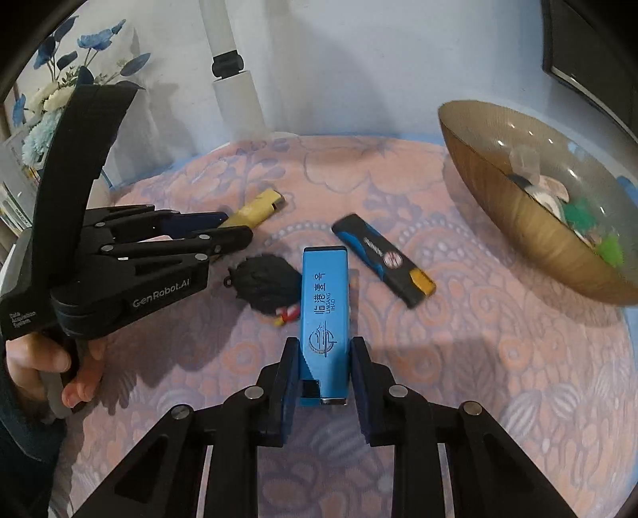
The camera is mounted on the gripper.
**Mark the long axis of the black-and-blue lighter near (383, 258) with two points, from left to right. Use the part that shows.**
(338, 217) and (427, 300)

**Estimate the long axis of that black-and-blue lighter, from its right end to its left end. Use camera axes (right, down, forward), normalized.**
(-0.53, -0.61, 0.59)

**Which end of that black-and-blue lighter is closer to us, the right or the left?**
the right end

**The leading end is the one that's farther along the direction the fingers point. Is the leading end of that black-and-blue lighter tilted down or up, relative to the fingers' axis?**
up

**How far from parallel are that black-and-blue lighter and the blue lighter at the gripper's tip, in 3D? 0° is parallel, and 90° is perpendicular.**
35 deg

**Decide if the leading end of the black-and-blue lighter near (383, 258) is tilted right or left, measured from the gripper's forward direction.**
left

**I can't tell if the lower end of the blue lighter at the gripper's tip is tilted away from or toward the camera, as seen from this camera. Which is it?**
toward the camera

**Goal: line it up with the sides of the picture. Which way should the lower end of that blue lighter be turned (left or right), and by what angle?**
turn it left by 1 deg

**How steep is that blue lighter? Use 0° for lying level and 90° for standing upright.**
11 deg

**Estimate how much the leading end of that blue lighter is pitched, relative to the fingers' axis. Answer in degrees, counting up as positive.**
53

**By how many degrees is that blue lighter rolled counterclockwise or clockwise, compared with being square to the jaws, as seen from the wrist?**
counterclockwise by 1 deg

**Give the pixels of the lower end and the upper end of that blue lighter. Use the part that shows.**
(326, 406) and (323, 246)

